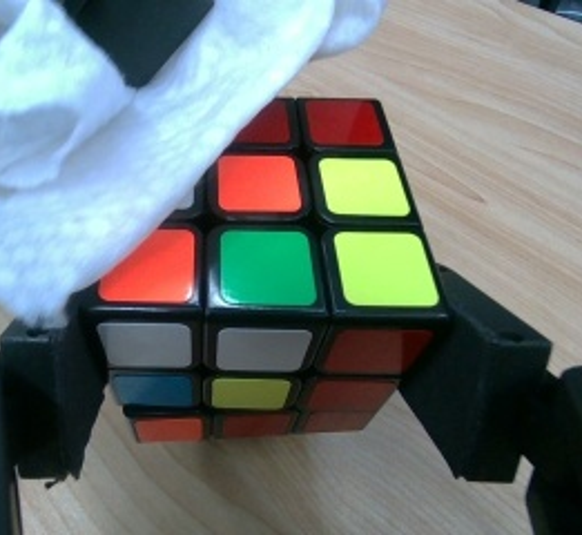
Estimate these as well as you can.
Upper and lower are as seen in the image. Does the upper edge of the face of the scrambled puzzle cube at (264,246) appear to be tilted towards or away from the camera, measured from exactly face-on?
away

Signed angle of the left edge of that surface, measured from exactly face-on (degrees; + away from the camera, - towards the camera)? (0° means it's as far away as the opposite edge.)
-7

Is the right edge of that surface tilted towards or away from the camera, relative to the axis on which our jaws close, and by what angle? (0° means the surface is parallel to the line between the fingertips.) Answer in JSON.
{"direction": "towards", "degrees": 1}

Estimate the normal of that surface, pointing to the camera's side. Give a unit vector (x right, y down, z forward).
[0.15, -0.53, -0.83]

